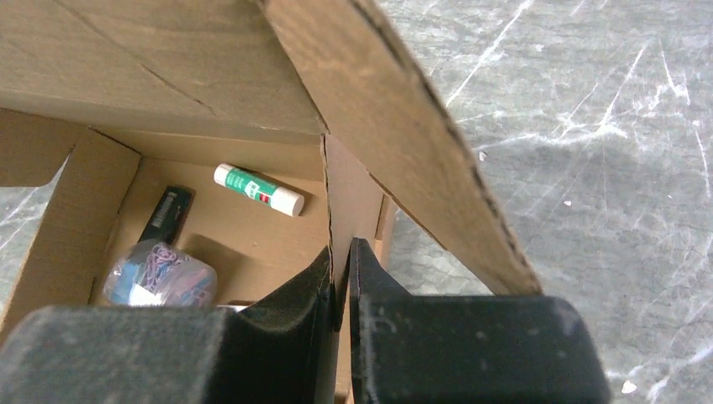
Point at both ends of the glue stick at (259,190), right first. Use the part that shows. (302,209) and (215,170)
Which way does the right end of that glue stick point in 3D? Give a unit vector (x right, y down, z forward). [0.89, 0.37, -0.27]
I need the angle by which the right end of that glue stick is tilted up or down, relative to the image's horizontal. down by 24°
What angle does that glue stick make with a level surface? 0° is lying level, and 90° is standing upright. 1°
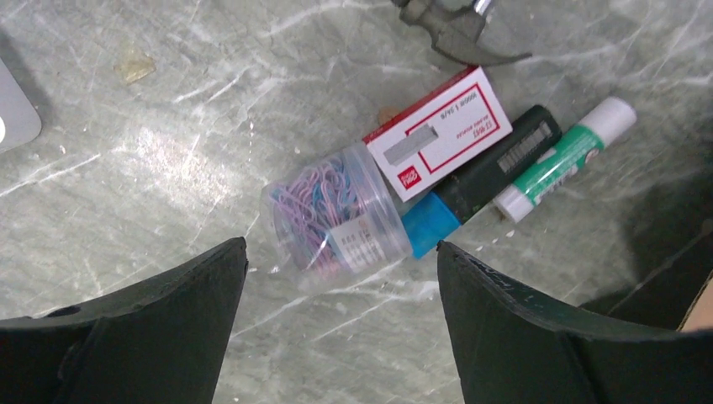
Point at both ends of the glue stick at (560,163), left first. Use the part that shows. (504,214) and (626,103)
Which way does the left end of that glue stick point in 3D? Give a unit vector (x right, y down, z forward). [-0.71, 0.69, 0.13]
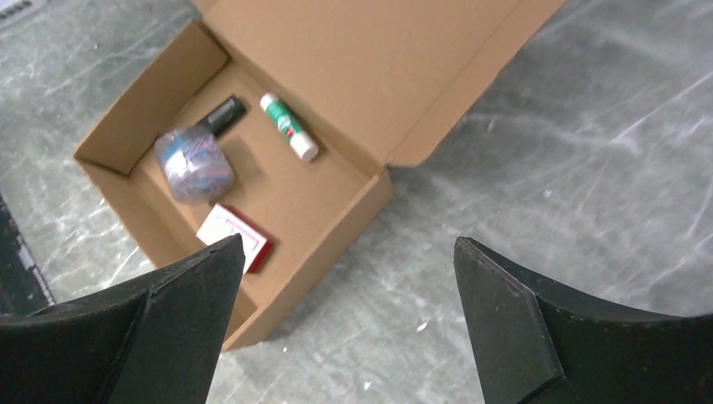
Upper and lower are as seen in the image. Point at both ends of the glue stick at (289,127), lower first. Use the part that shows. (313,158) and (264,95)
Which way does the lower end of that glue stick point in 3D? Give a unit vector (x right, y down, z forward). [0.59, 0.75, -0.31]
